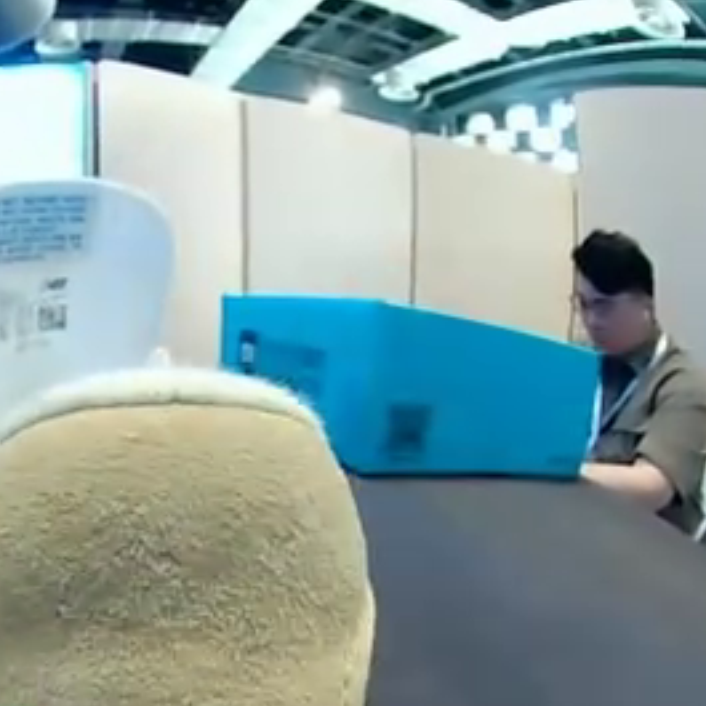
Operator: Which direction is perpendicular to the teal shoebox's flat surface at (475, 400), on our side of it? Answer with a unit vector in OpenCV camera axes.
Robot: [0.52, 0.11, -0.85]
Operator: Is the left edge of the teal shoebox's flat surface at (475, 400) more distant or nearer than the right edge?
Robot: nearer
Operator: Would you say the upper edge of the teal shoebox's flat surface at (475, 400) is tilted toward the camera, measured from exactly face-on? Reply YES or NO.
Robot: YES
